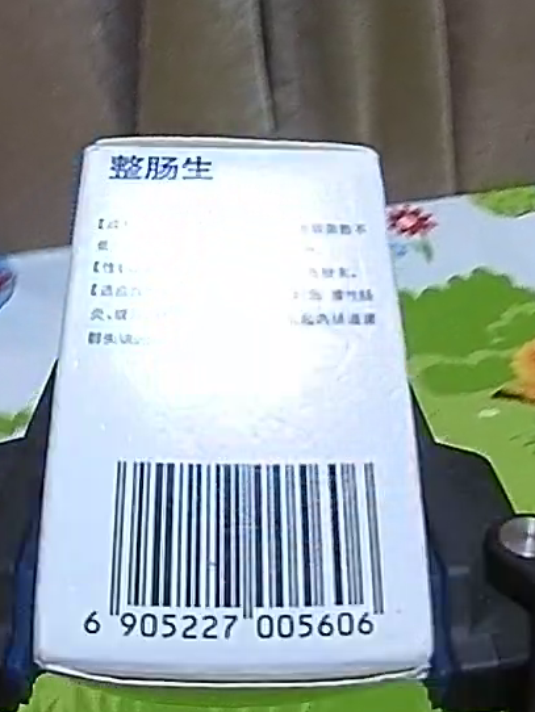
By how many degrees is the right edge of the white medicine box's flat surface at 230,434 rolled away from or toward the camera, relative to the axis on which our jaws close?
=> 0°
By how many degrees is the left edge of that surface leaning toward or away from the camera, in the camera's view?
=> toward by 1°
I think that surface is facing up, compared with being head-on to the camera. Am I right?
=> yes
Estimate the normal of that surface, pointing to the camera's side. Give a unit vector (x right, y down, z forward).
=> (0.06, -0.43, -0.90)
